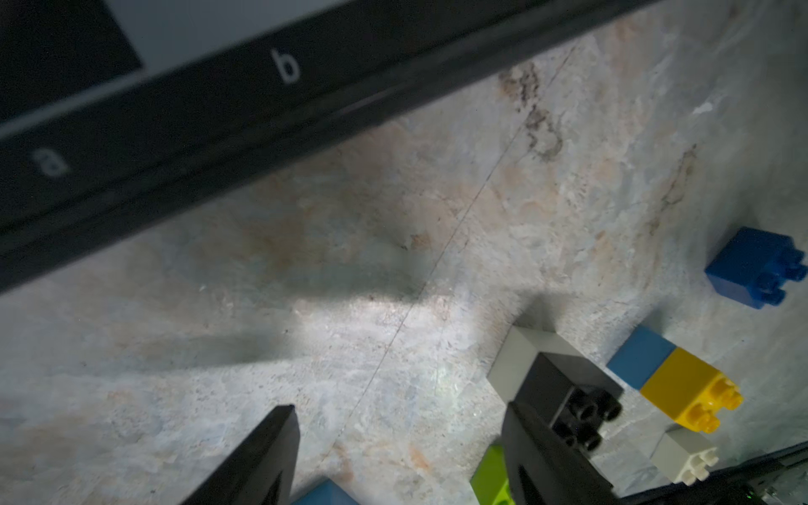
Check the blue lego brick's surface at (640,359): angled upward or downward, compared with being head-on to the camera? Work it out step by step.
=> Normal (right, down, forward): [-0.79, -0.41, -0.46]
Result: up
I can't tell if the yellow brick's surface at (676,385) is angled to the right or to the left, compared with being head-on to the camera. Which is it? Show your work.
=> Normal (right, down, forward): [-0.80, -0.41, -0.43]
Result: left
